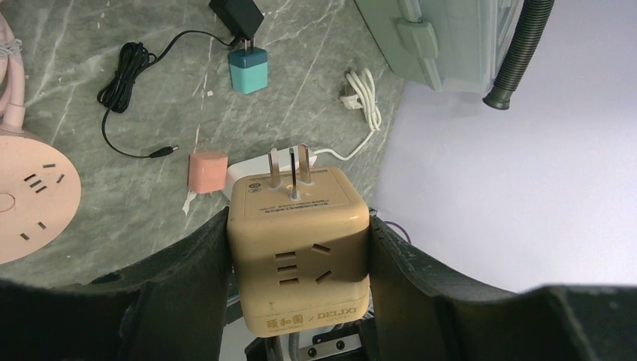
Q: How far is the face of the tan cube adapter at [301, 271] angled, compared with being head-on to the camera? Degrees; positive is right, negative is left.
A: 8
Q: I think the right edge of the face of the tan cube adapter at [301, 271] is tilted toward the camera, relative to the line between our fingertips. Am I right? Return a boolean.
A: false
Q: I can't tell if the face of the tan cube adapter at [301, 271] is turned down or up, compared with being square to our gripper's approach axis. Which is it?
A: up
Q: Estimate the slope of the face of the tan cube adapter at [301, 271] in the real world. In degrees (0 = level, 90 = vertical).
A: 45°
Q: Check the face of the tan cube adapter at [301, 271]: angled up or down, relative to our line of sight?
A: down
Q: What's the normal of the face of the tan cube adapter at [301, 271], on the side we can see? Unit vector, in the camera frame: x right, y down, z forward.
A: x=0.16, y=0.36, z=-0.92
